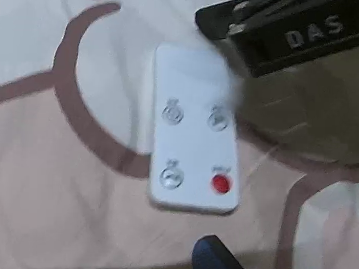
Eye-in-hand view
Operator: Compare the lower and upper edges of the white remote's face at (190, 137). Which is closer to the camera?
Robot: lower
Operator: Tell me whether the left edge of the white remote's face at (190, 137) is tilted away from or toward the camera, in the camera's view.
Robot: toward
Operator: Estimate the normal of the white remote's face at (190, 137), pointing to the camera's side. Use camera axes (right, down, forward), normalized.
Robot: (0.27, -0.40, -0.88)
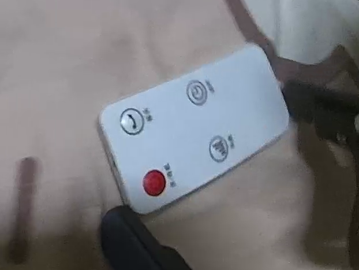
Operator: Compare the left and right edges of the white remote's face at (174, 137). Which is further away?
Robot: right
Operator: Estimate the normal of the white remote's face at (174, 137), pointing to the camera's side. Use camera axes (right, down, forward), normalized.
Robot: (0.42, -0.09, -0.90)
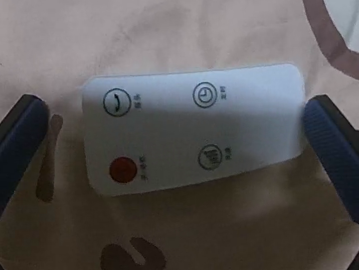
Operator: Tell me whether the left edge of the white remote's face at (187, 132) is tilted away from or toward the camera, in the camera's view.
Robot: toward
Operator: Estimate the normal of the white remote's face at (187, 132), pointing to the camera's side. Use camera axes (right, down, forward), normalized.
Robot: (0.13, 0.15, -0.98)
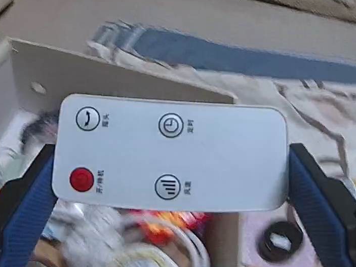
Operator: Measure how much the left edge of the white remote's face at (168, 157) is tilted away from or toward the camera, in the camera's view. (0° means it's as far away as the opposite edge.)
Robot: 2° toward
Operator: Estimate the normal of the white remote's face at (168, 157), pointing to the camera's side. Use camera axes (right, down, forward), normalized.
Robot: (0.07, -0.16, -0.99)
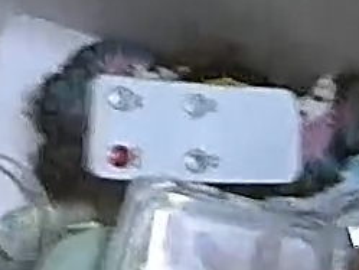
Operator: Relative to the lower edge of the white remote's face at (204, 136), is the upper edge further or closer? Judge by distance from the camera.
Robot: further
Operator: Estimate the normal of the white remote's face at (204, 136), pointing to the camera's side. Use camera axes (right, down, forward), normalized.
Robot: (0.45, -0.13, -0.88)
